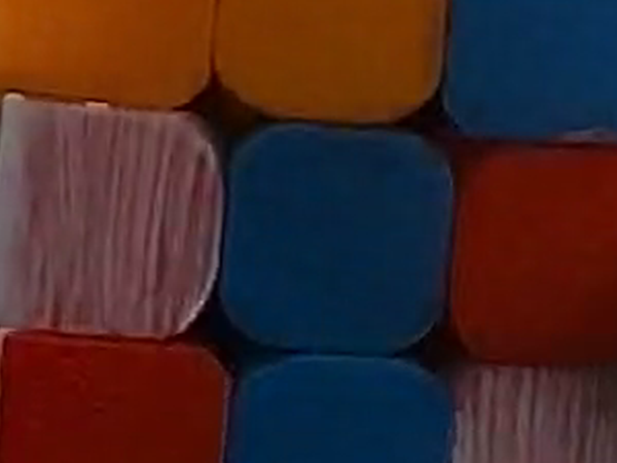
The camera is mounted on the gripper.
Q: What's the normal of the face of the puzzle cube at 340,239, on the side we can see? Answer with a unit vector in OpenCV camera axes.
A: [0.10, 0.17, -0.98]
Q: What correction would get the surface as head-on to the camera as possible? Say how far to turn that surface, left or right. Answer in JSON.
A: {"turn": "left", "degrees": 8}
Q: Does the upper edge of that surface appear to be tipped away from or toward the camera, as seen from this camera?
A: toward
